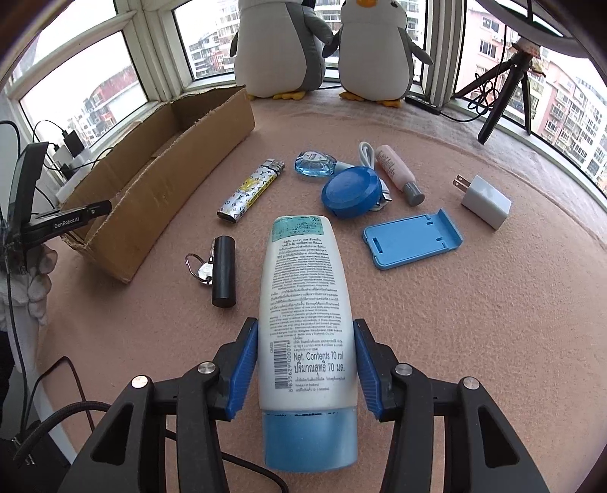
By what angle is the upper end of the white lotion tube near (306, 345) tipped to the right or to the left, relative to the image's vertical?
Left by 1 degree

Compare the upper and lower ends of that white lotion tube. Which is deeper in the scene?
Upper

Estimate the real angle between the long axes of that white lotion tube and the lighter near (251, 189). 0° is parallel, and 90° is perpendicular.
29 degrees

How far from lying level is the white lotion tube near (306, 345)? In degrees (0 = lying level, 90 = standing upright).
0 degrees

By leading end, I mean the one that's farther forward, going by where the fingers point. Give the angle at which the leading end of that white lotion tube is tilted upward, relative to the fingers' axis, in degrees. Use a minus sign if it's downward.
45

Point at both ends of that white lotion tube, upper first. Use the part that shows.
(303, 215) and (308, 472)

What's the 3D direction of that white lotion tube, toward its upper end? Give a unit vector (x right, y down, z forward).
[-0.01, -0.83, 0.56]

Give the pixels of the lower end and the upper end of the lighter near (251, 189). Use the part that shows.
(223, 221) and (280, 159)

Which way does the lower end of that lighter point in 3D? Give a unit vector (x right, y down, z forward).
[-0.46, 0.75, -0.47]

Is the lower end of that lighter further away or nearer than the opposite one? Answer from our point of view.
Nearer

